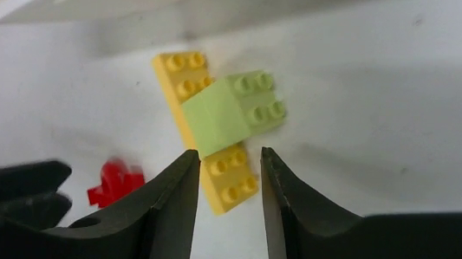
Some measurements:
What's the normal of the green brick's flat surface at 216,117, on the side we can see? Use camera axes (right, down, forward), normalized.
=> [-0.64, 0.24, -0.73]
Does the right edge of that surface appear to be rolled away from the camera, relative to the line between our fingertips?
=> No.
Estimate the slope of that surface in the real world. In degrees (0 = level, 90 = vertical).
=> 1°.
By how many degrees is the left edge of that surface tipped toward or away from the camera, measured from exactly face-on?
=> Away by 43°.
